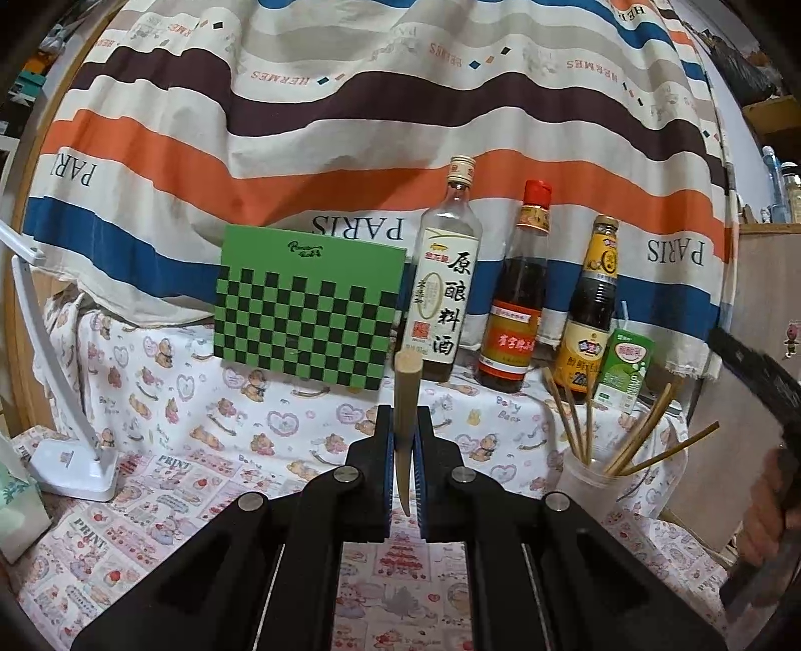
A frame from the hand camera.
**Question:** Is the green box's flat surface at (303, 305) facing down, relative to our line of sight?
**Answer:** yes

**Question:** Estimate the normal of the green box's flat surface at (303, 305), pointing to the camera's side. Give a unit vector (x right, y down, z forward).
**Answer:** [0.04, 0.21, -0.98]

